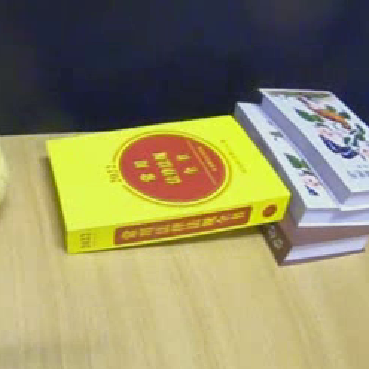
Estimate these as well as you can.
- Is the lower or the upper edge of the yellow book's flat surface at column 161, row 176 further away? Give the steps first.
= Normal (right, down, forward): [0.14, -0.74, -0.66]
Result: The upper edge.
